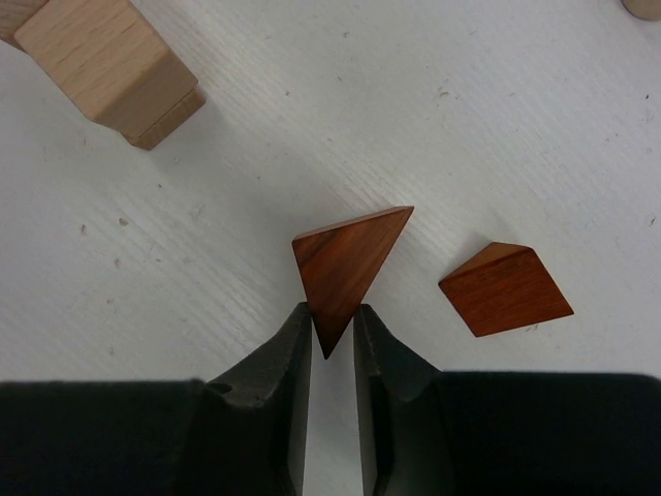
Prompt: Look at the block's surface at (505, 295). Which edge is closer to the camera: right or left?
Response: the right edge

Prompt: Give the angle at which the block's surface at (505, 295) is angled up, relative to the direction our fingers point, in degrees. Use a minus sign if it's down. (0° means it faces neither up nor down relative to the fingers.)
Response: 18

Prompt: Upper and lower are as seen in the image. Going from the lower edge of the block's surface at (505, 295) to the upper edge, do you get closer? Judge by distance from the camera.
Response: yes

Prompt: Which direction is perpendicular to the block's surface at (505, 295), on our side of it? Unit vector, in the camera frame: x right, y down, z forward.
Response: (-0.51, 0.45, -0.73)

